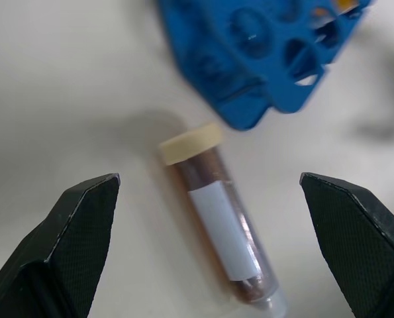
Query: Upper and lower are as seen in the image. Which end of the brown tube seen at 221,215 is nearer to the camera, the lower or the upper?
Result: the upper end
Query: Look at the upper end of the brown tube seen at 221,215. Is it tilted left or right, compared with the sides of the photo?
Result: left
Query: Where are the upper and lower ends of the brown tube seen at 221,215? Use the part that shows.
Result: 182,133 and 265,310
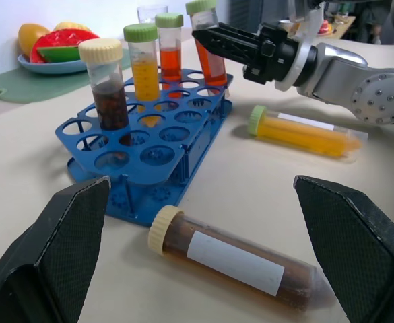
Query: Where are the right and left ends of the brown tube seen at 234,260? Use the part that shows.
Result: 334,303 and 152,224
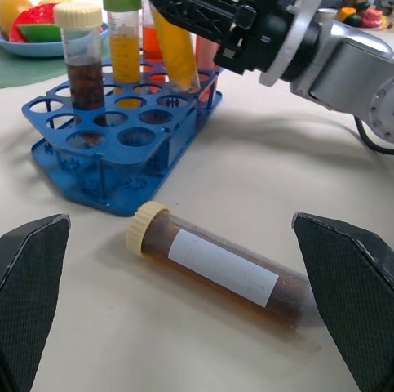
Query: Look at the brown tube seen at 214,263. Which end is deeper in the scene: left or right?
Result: the left end
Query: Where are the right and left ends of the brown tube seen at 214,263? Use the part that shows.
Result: 308,311 and 132,220
